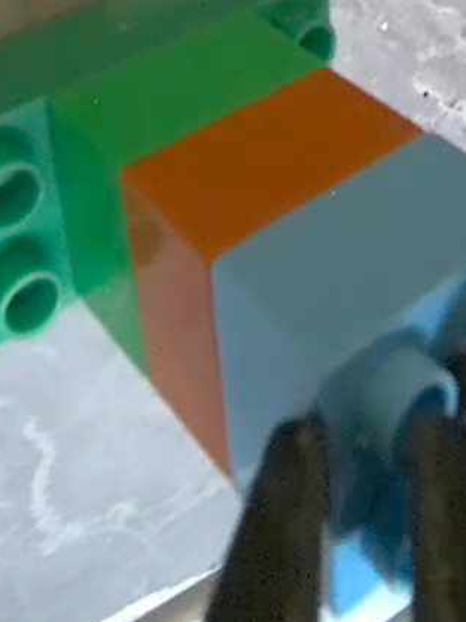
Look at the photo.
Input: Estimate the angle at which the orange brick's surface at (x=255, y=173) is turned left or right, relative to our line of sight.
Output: 3° left
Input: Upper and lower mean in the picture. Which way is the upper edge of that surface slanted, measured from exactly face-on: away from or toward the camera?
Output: away
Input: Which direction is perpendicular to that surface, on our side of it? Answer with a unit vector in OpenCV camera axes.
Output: x=-0.04, y=-0.68, z=-0.73
